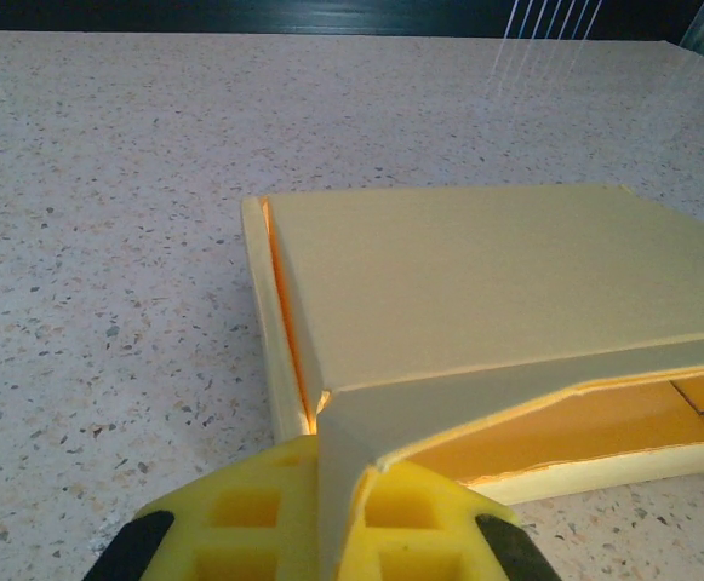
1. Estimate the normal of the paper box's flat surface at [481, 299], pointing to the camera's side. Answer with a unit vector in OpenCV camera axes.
(0.08, -0.82, -0.57)
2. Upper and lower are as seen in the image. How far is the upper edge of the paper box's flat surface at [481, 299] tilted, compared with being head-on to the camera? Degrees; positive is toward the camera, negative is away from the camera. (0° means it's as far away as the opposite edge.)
-56
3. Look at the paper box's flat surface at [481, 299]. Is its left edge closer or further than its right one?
Closer.
